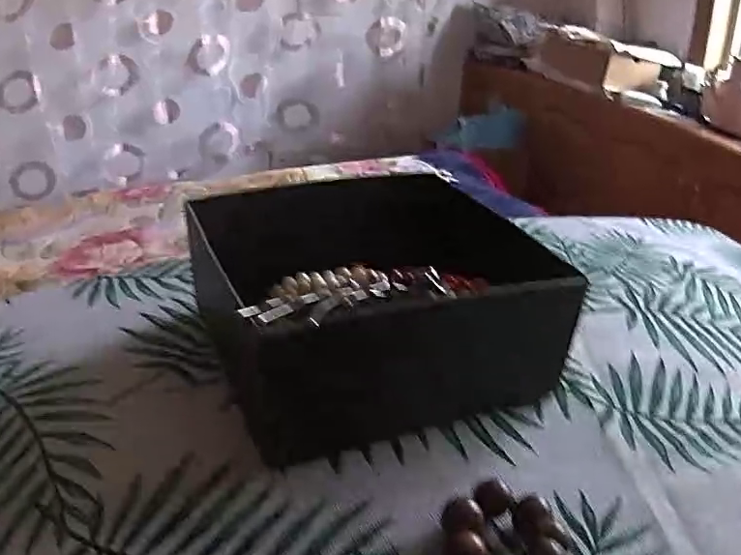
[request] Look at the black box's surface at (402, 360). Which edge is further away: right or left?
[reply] the right edge
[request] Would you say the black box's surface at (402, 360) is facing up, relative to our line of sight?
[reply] no
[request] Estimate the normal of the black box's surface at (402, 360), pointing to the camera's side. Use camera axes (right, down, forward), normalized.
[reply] (0.41, 0.44, -0.80)
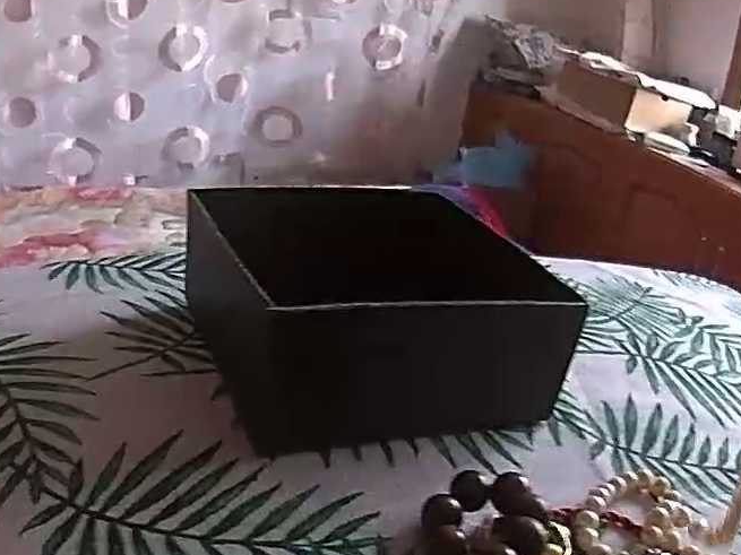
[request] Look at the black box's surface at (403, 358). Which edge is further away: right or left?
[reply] the right edge
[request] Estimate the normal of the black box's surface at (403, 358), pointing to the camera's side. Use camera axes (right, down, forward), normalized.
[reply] (0.40, 0.42, -0.82)
